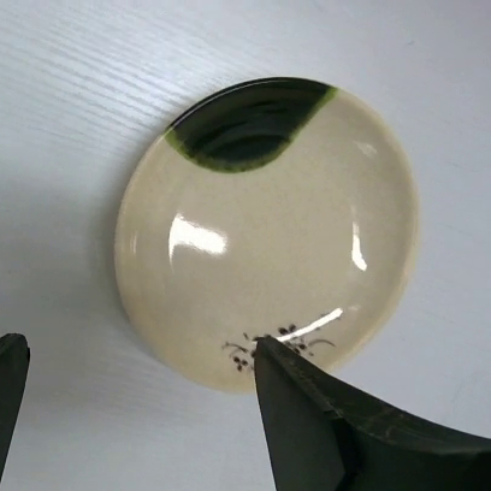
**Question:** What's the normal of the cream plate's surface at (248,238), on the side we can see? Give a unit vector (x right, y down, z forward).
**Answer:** (0.31, 0.14, -0.94)

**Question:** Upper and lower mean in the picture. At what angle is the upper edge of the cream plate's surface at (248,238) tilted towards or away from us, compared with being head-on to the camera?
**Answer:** 8° towards us

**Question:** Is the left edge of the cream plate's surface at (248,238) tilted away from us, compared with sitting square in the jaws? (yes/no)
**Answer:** no

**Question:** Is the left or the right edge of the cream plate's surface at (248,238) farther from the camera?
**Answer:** the right edge

